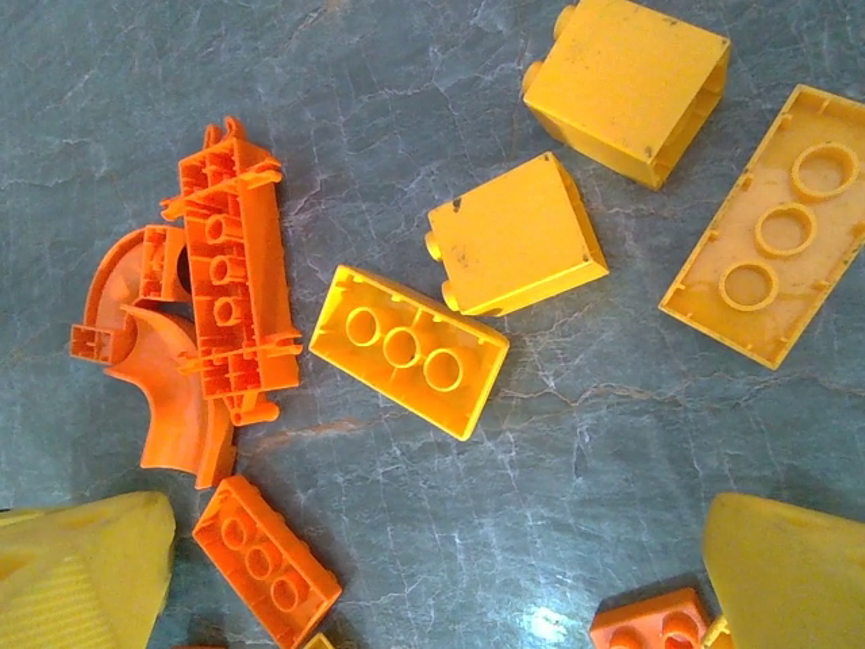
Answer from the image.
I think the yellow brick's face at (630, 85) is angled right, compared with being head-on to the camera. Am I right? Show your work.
Normal (right, down, forward): x=-0.45, y=0.01, z=-0.89
Result: no

